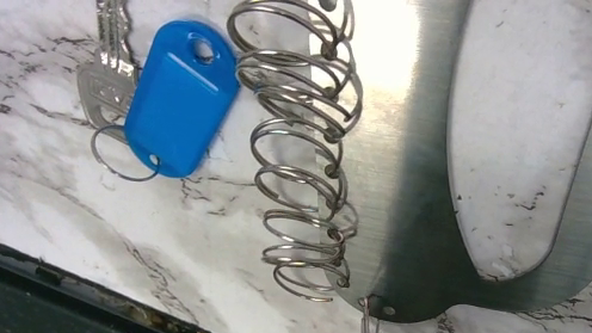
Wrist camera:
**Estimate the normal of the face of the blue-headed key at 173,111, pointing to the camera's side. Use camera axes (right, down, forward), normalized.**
x=-0.34, y=0.43, z=-0.84

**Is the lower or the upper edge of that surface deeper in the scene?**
The lower edge.

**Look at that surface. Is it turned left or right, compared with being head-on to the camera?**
Left.

